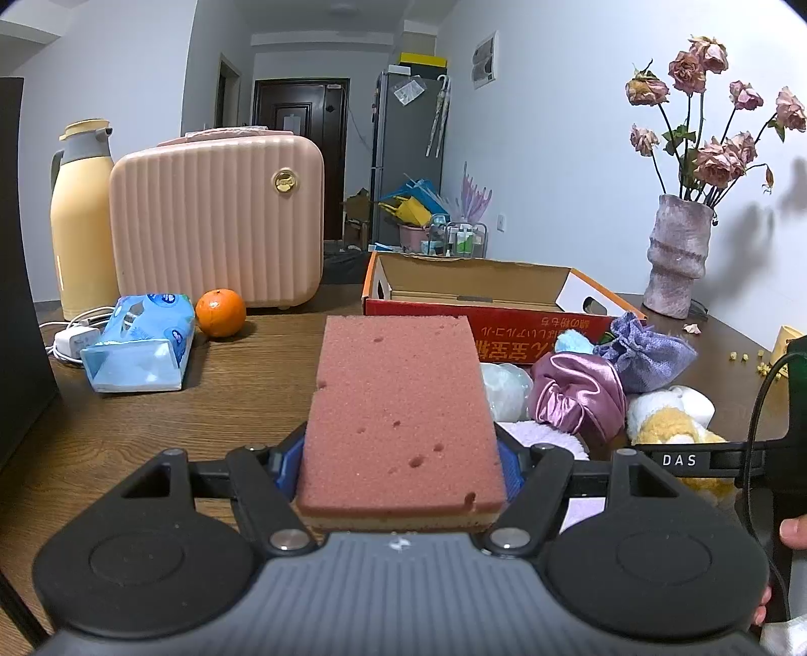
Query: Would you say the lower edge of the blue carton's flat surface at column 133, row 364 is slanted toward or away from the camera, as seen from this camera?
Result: away
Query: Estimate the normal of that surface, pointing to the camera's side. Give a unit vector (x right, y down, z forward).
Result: [0.36, 0.36, -0.86]
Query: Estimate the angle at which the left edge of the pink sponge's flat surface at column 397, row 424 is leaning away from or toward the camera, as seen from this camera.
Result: 1° toward
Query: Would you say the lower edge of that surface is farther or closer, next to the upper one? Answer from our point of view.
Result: closer
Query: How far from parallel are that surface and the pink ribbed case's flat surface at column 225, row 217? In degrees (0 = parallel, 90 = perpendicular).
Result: 76°
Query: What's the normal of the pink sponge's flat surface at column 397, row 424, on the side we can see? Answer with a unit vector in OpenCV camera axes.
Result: [0.03, -0.78, -0.63]
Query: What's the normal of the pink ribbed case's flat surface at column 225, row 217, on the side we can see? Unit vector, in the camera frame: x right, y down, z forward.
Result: [0.22, 0.40, -0.89]
